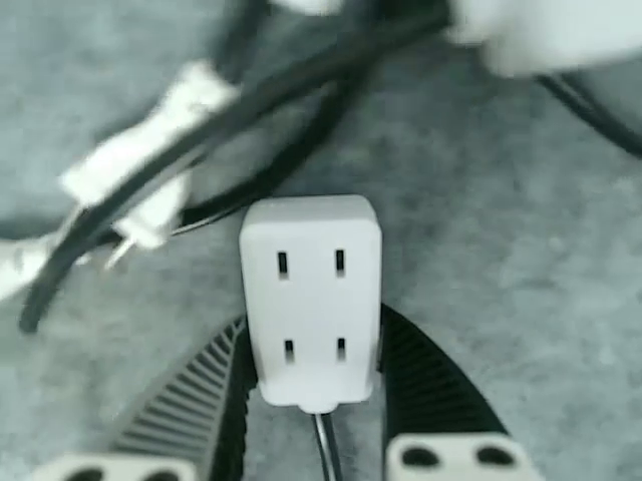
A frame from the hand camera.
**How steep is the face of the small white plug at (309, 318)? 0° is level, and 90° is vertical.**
0°.

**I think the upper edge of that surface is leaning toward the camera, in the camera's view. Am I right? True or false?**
True.

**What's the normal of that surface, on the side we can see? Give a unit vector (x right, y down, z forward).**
(0.01, 0.43, -0.90)

